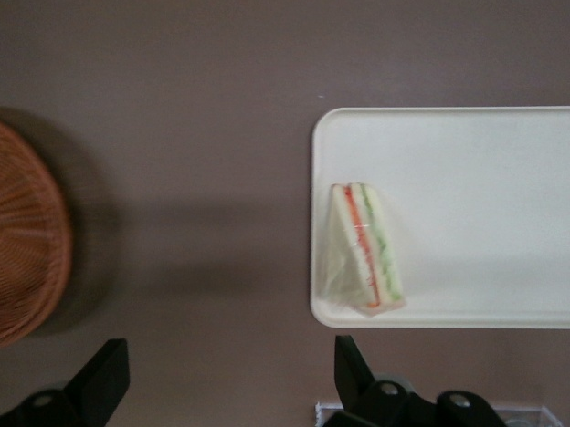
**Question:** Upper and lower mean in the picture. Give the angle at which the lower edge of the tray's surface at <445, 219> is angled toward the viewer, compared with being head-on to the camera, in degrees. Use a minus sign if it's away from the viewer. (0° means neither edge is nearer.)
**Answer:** -12

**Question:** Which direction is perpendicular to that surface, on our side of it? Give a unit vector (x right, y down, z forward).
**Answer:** x=-0.03, y=0.17, z=-0.98

